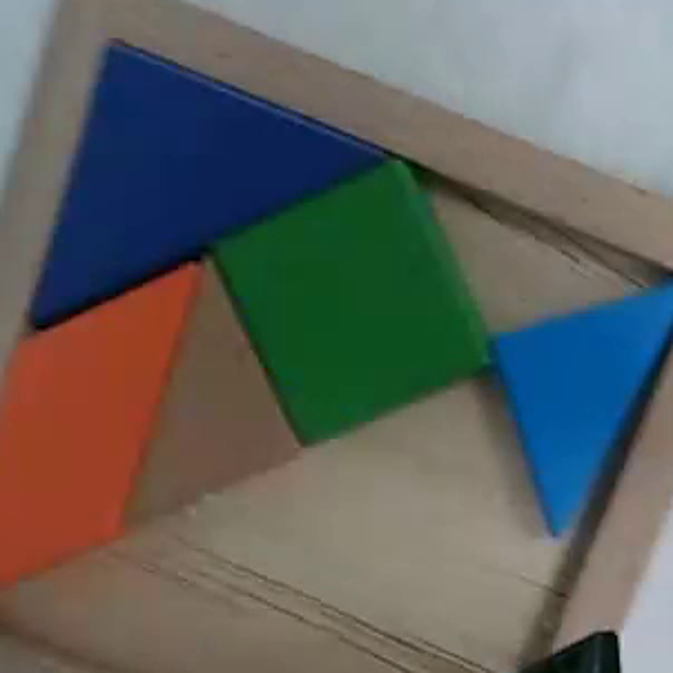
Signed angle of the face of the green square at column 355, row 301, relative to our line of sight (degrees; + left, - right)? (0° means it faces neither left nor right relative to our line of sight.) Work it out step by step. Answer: Normal (right, down, forward): [-0.37, -0.02, -0.93]
Result: 20
